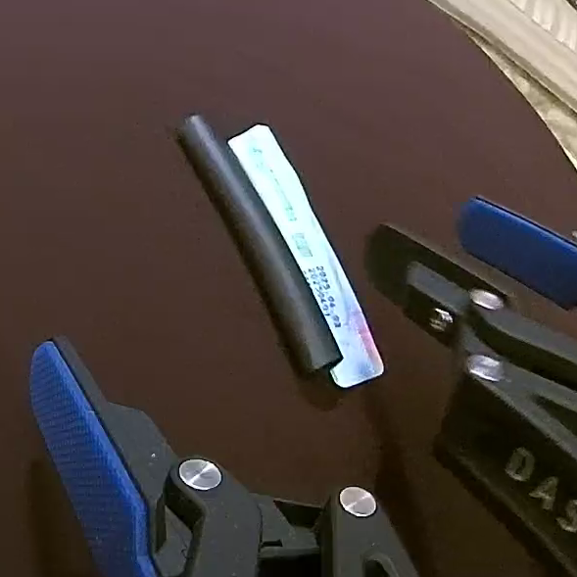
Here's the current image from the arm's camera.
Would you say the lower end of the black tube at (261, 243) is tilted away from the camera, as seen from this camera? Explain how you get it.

Ends: lower (323, 373); upper (187, 118)
Axis, upper to lower (right, down, forward): (0.46, 0.81, -0.37)
Result: No

